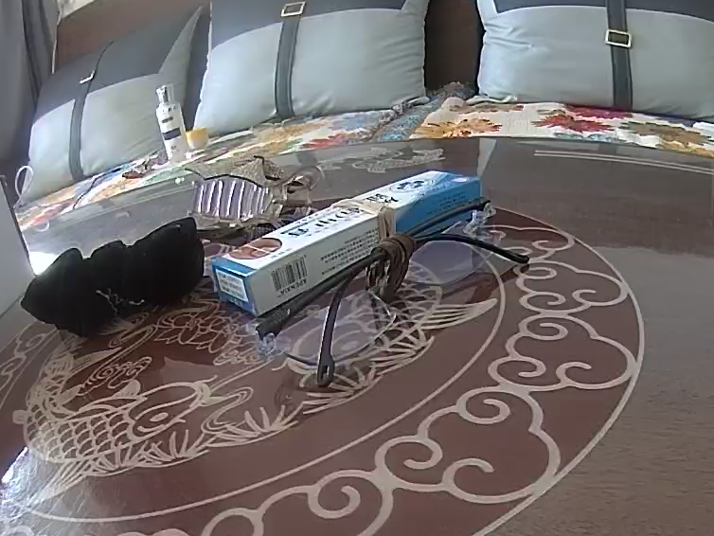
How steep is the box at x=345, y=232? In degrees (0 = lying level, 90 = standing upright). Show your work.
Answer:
Ends: left x=221, y=302; right x=476, y=174
Axis, right to left (right, down, forward): [-0.76, 0.42, -0.50]
Up: [-0.16, -0.90, -0.39]
Result: 4°
